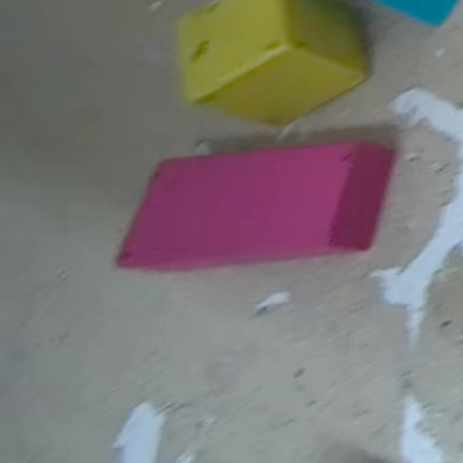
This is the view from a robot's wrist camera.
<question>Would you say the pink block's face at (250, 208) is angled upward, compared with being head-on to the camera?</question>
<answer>yes</answer>
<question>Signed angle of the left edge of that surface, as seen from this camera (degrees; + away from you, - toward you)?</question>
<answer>46</answer>
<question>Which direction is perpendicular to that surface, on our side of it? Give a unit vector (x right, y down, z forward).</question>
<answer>x=-0.71, y=-0.21, z=-0.67</answer>
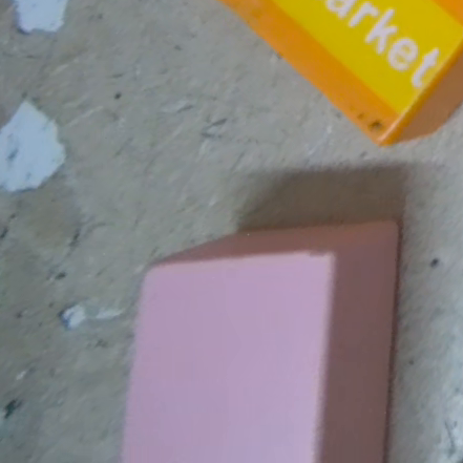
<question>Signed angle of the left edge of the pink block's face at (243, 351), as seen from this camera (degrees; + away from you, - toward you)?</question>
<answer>42</answer>
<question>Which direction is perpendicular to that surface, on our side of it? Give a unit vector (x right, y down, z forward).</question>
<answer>x=-0.67, y=0.16, z=-0.73</answer>
